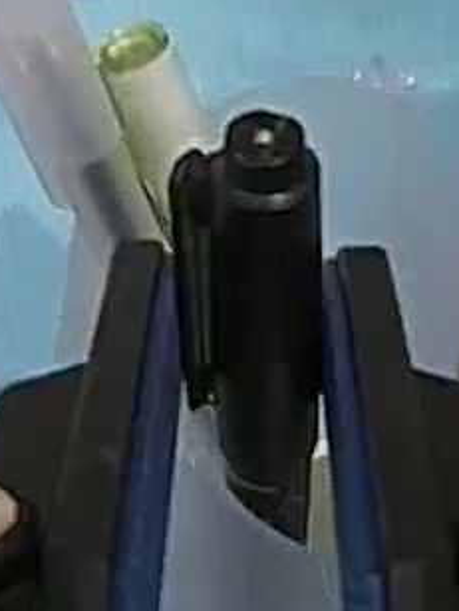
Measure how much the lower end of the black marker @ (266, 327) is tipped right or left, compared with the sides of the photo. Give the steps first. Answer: Ends: lower (275, 541); upper (257, 111)
Result: Right by 2 degrees
